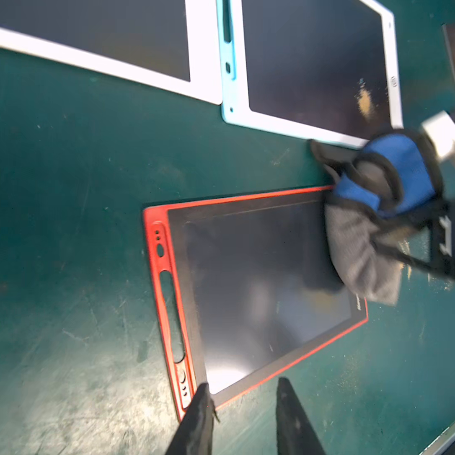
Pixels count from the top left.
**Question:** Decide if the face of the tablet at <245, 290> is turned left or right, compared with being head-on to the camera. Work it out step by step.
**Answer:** Normal (right, down, forward): x=0.50, y=-0.05, z=-0.87
Result: Right

